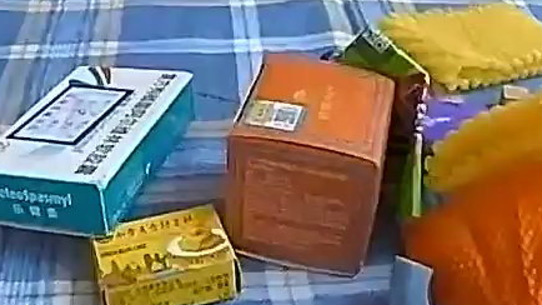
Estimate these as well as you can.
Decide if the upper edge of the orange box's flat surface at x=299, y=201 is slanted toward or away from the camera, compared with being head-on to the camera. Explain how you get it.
Normal (right, down, forward): [-0.21, 0.59, -0.78]
Result: Toward the camera.

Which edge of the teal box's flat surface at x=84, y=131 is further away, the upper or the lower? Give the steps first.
Normal (right, down, forward): [-0.01, -0.88, -0.47]
Result: The upper edge.

